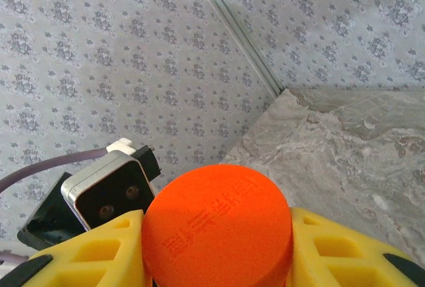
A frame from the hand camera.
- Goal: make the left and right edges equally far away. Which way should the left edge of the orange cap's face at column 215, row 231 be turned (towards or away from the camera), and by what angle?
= turn it 6° towards the camera
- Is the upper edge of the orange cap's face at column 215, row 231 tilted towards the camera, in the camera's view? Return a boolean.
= false
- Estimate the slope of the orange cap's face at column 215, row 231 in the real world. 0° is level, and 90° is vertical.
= 32°
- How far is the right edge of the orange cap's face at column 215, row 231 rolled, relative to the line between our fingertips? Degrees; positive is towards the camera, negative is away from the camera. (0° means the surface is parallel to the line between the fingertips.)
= 4
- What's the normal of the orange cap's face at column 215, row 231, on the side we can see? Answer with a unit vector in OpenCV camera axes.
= [-0.09, -0.72, -0.69]
